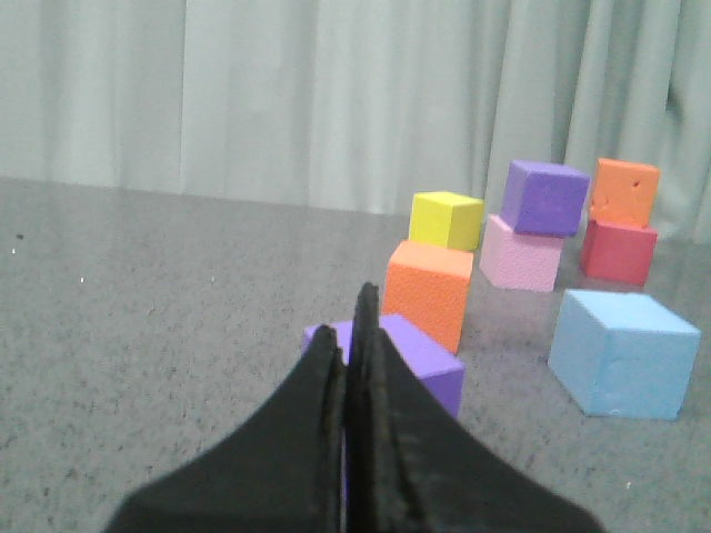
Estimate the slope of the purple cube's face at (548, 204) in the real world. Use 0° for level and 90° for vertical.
89 deg
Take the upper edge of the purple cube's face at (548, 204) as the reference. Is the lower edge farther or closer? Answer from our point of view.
farther
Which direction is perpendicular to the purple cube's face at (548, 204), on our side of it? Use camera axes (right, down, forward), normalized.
x=-0.01, y=0.35, z=-0.94
